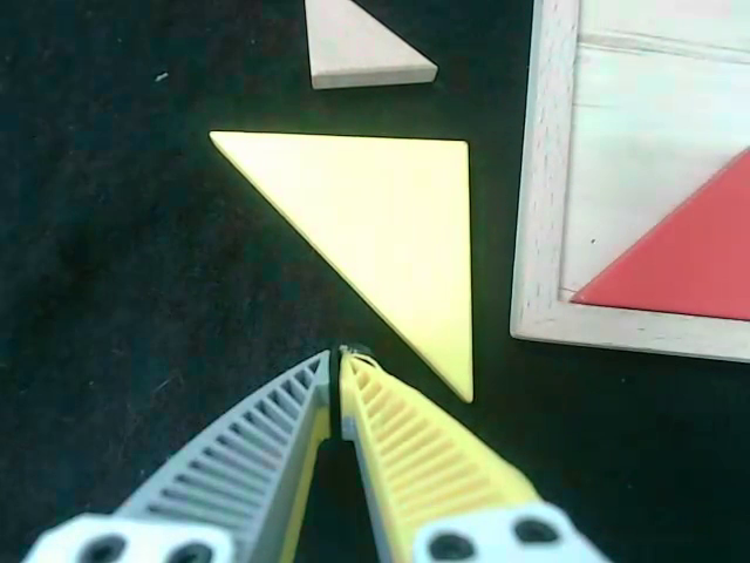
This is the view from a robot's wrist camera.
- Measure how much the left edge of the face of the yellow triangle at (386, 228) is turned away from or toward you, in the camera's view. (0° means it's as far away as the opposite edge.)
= Toward by 3 deg.
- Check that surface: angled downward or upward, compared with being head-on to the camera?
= Up.
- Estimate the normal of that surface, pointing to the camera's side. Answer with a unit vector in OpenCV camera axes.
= [0.04, -0.11, -0.99]
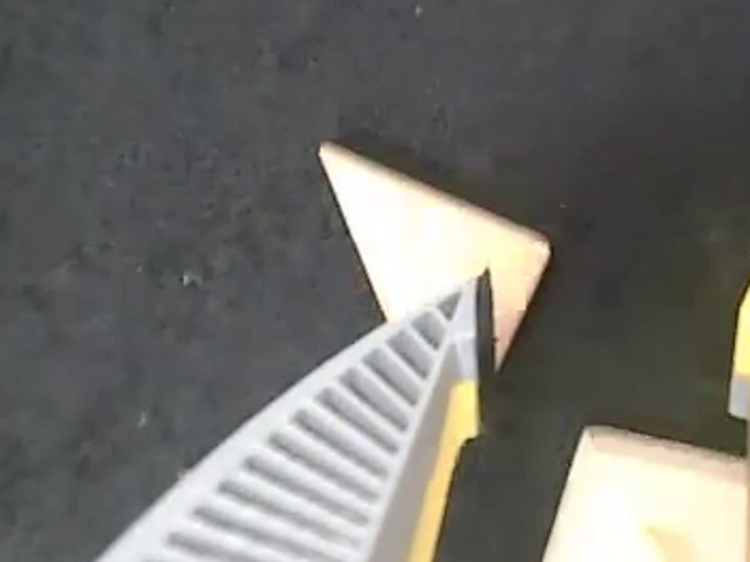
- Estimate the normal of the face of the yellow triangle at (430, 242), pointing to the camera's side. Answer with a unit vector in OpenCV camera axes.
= [-0.07, 0.16, -0.98]
